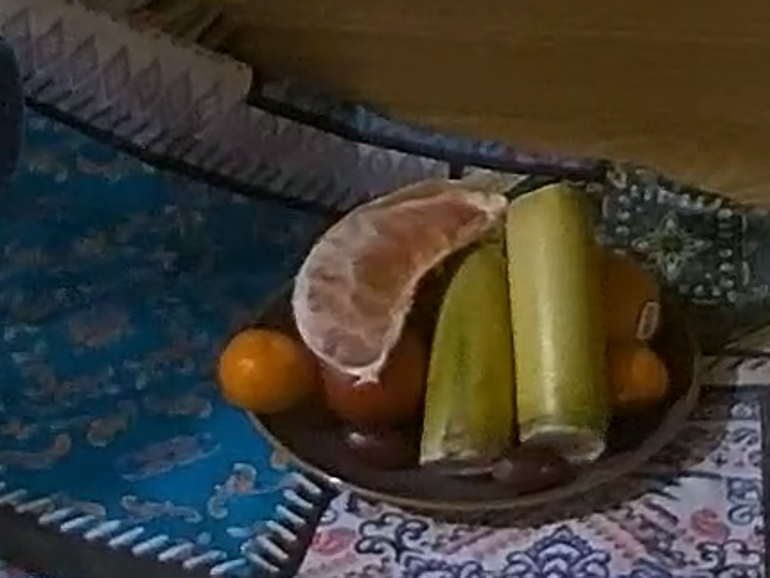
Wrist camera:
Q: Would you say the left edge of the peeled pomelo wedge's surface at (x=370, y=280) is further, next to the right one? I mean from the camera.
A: Nope.
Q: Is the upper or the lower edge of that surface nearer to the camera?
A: Lower.
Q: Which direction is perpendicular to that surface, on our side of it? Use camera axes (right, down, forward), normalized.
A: [0.25, -0.44, -0.86]
